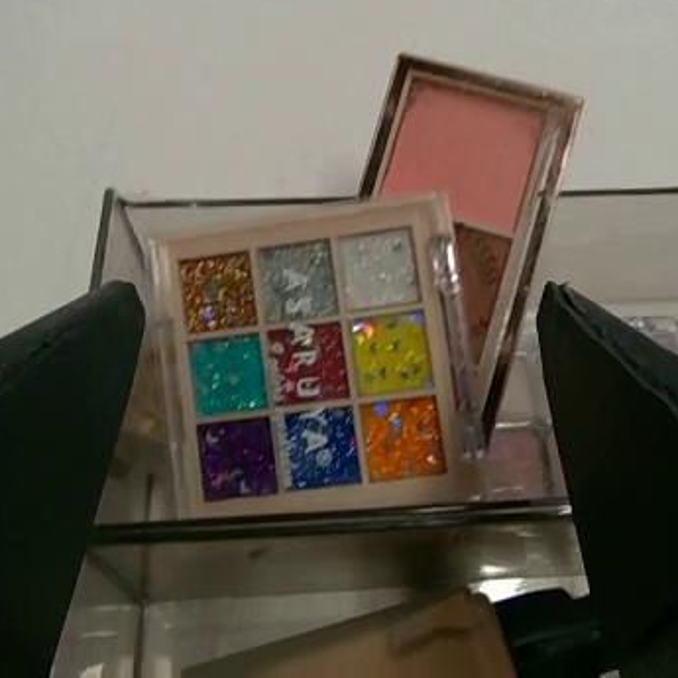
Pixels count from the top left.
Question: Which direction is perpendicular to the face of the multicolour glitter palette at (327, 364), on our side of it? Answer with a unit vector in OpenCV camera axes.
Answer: [-0.13, 0.01, -0.99]

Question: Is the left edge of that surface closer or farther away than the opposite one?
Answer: Farther away

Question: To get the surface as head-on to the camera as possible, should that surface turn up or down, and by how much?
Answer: Turn it 2° up

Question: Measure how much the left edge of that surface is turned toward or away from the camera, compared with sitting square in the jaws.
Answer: 5° away

